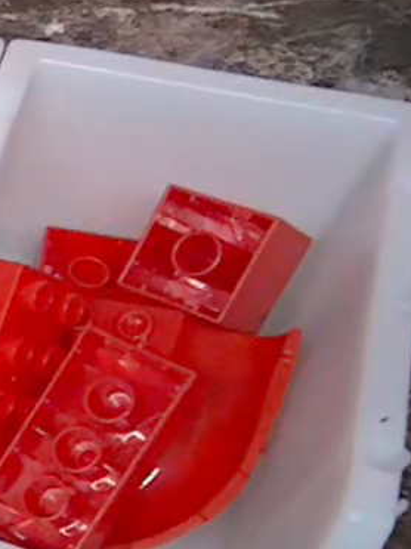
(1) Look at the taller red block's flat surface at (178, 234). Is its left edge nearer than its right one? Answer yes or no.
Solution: no
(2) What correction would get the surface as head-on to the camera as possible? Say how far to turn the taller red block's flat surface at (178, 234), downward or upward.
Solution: turn it 1° up
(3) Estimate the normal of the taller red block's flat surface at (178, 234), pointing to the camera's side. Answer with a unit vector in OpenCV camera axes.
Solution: [-0.25, 0.04, -0.97]
